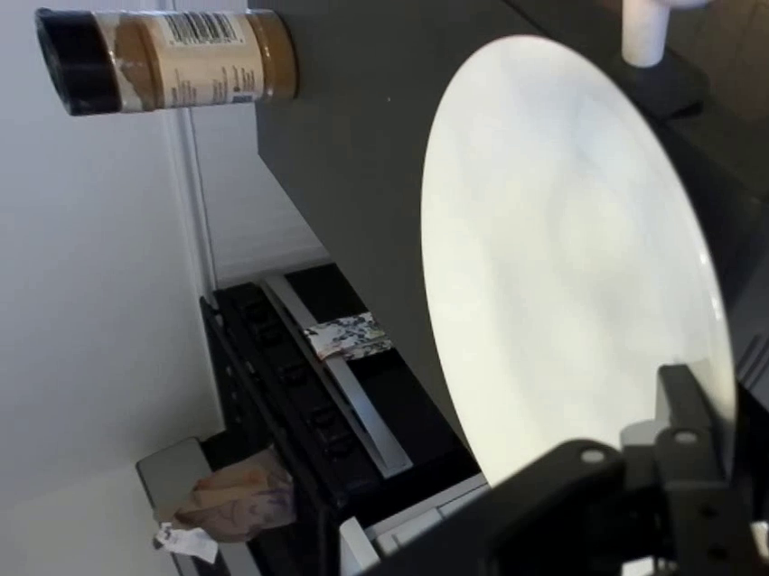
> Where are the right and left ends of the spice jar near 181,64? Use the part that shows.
296,57 and 47,71
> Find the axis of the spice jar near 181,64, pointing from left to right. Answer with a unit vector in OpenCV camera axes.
(0.91, -0.26, 0.33)
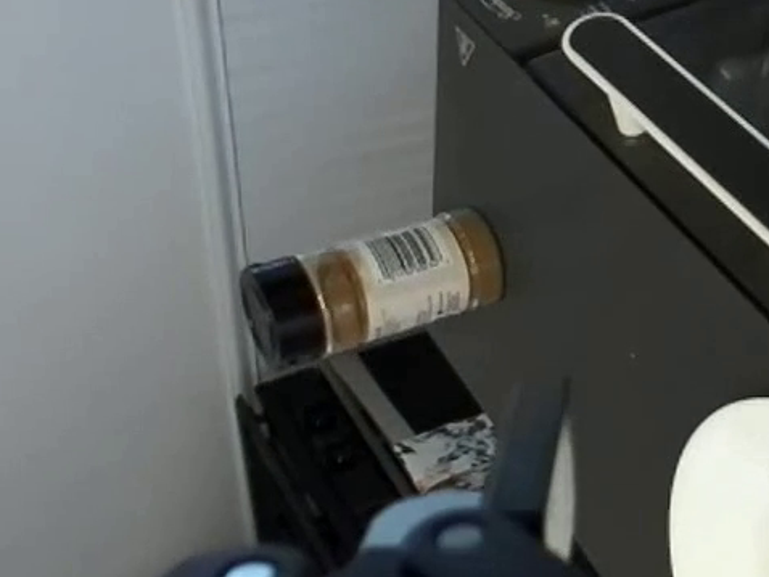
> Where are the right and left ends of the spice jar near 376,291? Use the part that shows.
501,250 and 244,334
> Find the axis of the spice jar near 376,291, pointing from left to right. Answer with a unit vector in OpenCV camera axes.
(0.92, -0.31, 0.25)
